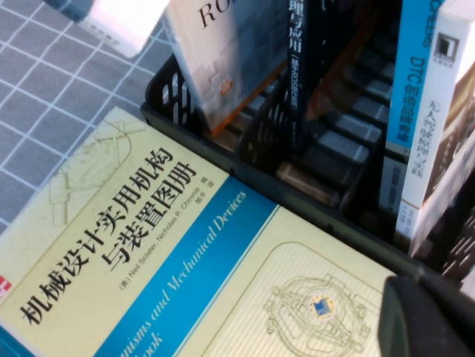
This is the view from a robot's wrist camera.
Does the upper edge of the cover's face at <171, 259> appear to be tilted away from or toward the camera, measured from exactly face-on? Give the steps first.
Normal (right, down, forward): x=-0.08, y=-0.42, z=-0.90
Result: away

